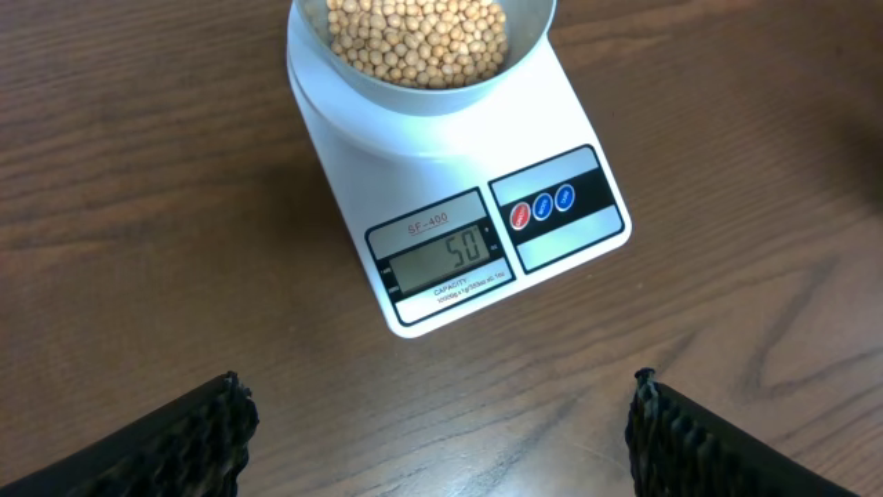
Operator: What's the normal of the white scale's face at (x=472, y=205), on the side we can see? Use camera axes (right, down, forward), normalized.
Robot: (0.15, -0.10, -0.98)
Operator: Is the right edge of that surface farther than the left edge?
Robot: Yes.
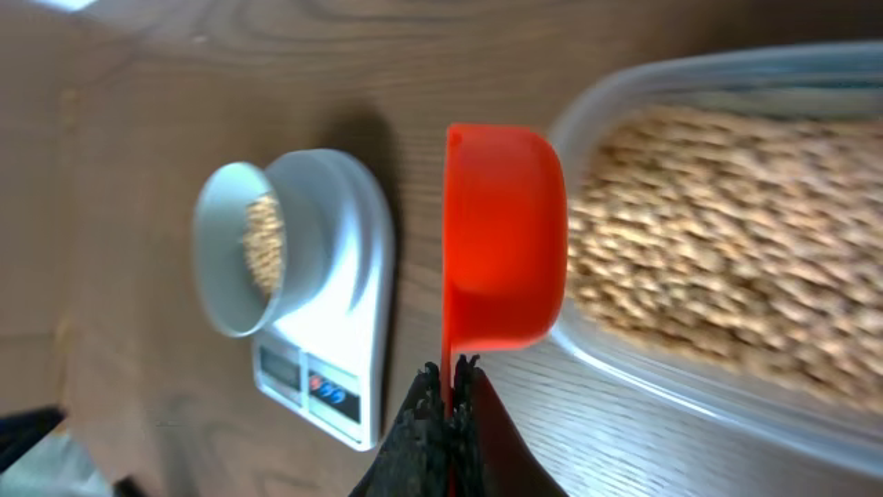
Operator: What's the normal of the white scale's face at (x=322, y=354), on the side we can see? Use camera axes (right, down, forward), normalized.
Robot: (-0.61, 0.15, -0.78)
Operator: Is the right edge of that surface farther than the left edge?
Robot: No.
